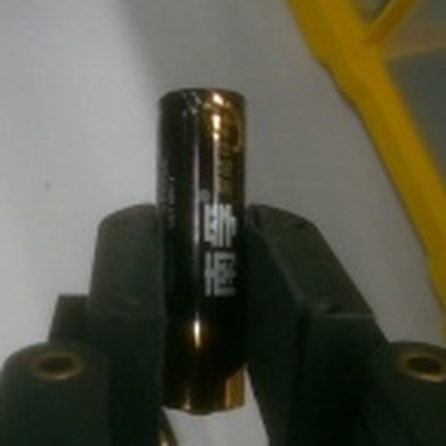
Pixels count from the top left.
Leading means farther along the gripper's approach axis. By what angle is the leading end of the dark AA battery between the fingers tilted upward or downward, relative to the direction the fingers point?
up by 61°
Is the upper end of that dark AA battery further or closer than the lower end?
further
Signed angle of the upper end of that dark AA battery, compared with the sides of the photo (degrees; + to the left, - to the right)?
0
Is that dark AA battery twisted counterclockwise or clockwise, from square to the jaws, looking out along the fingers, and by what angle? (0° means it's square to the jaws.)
CW by 1°
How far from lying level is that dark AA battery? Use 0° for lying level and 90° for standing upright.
13°
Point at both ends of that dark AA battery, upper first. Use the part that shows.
(206, 89) and (206, 411)
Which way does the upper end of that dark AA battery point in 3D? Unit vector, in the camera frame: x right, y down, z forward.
[-0.01, -0.98, 0.19]
